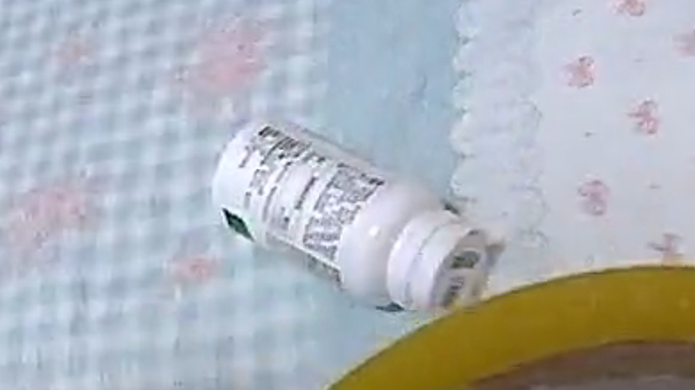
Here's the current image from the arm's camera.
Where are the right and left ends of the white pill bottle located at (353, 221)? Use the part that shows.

(483, 290) and (223, 152)

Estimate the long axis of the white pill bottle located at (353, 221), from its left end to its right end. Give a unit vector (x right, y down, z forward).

x=0.80, y=0.42, z=-0.43

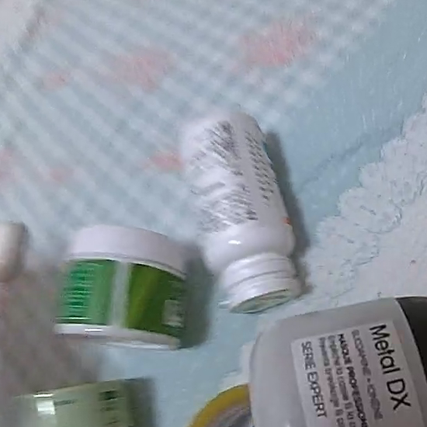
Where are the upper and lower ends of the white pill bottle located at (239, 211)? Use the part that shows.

(217, 112) and (266, 309)

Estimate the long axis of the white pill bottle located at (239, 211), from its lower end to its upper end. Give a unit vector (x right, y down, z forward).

x=-0.23, y=-0.92, z=0.31

